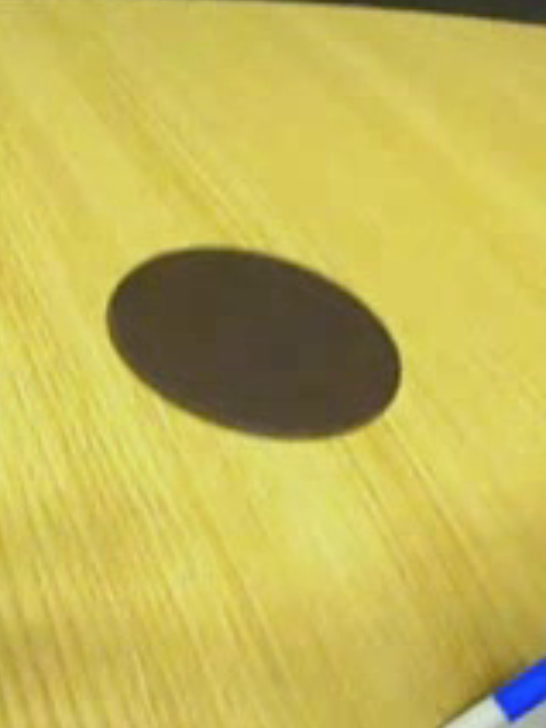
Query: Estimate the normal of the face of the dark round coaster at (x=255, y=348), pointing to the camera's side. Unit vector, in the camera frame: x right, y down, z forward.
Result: x=0.28, y=-0.71, z=-0.64
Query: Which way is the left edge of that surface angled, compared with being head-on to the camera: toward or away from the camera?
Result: Toward the camera.
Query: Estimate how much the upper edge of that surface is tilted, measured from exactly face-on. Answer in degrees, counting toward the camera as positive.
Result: -49
